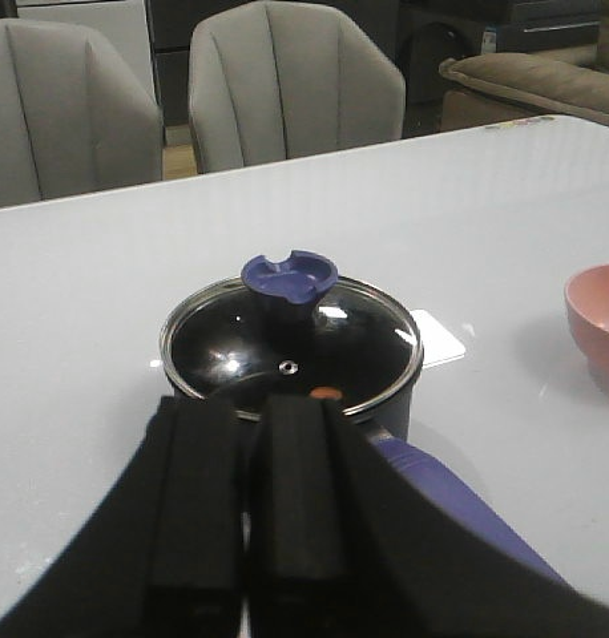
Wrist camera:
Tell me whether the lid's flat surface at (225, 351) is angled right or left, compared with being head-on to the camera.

Left.

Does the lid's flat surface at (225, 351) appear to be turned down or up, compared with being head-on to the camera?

Up.

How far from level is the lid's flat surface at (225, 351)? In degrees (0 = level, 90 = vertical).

5 deg.

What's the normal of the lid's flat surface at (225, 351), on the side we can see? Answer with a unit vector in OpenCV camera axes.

(-0.08, -0.85, -0.52)

